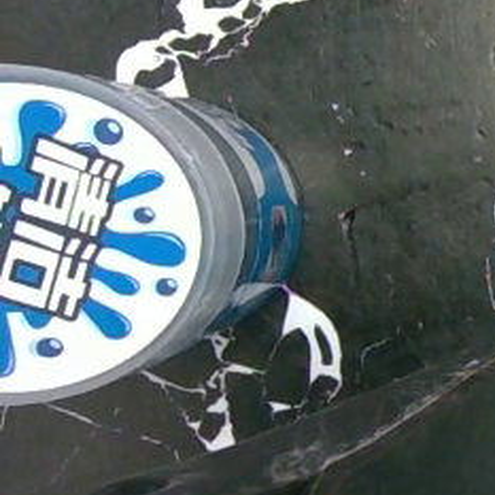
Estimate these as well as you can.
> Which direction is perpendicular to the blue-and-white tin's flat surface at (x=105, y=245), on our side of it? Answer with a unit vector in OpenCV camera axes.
x=-0.23, y=0.02, z=-0.97
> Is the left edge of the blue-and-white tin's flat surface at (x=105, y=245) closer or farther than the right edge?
Farther.
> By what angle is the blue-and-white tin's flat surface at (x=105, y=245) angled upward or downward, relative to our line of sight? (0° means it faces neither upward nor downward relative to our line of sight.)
1 deg downward.
